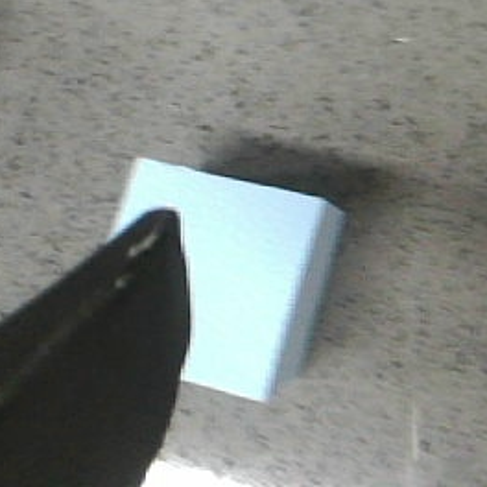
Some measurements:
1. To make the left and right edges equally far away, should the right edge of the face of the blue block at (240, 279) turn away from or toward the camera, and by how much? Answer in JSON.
{"turn": "away", "degrees": 12}
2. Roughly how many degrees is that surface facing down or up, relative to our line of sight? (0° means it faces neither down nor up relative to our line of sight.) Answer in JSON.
{"direction": "up", "degrees": 2}
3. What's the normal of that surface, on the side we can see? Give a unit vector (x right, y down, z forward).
[-0.20, -0.06, -0.98]
